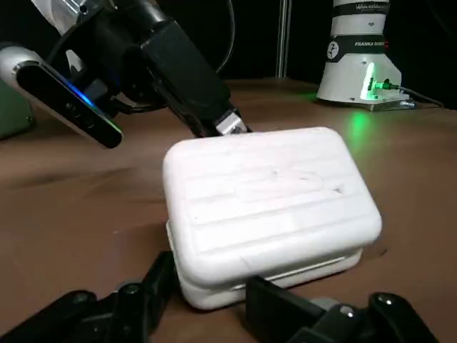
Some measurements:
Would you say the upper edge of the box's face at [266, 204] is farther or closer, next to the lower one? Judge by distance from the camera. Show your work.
Normal (right, down, forward): (0.15, -0.48, -0.86)
Result: farther

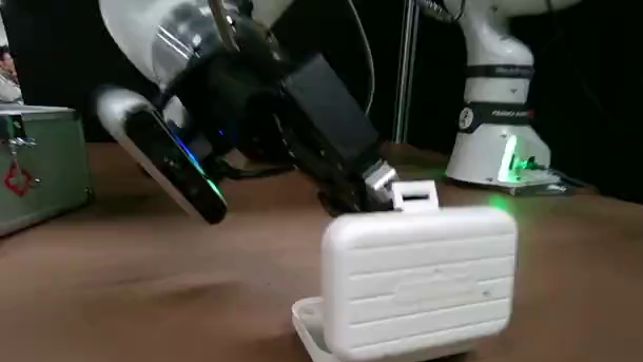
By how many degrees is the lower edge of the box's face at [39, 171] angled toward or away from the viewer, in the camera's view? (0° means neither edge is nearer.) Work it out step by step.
Normal (right, down, forward): (0.99, 0.09, -0.07)
Result: 4 deg away from the viewer

